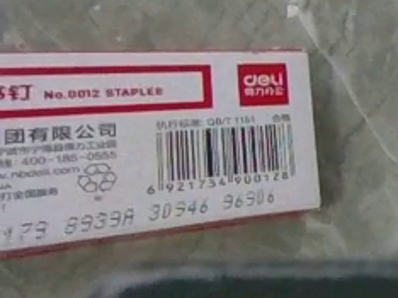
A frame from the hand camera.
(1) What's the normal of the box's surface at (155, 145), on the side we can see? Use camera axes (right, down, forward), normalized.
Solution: [0.12, -0.17, -0.98]
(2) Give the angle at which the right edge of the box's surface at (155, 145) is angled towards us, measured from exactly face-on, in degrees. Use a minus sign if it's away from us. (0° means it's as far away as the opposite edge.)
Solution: -5
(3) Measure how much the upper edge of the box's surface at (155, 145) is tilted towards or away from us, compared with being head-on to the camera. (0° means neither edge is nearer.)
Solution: away from us by 10 degrees
